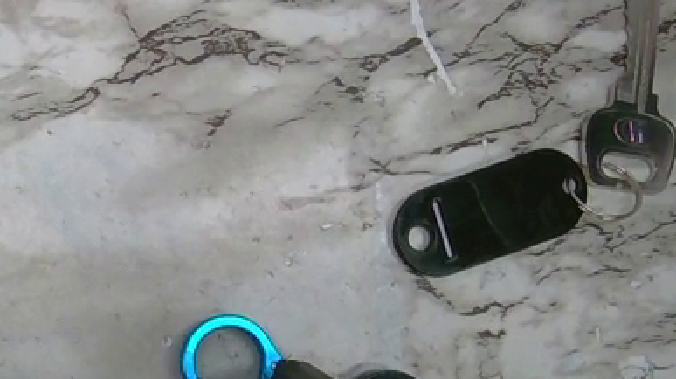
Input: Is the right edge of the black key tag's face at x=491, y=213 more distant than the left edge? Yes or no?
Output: yes
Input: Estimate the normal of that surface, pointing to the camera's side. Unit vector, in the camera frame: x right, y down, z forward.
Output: x=0.32, y=-0.10, z=-0.94
